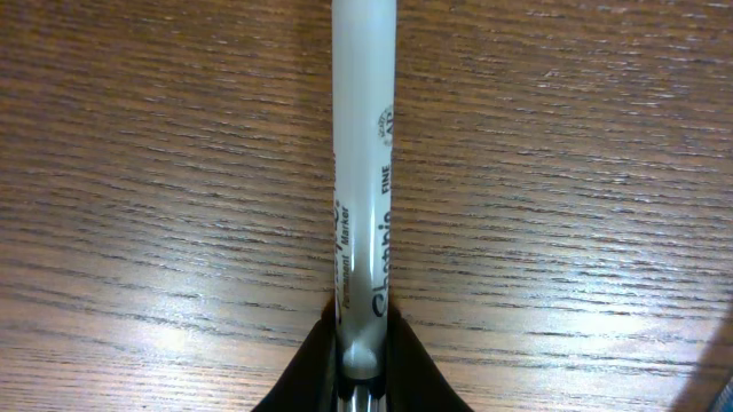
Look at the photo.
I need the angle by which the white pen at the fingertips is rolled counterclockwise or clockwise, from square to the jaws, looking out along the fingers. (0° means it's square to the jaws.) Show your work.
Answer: Ends: upper [359, 0]; lower [363, 410]
Axis, lower to upper (right, down, forward): x=-0.01, y=-0.95, z=-0.31
Fingers: x=0.00, y=-0.44, z=0.90
Result: CCW by 1 degree.
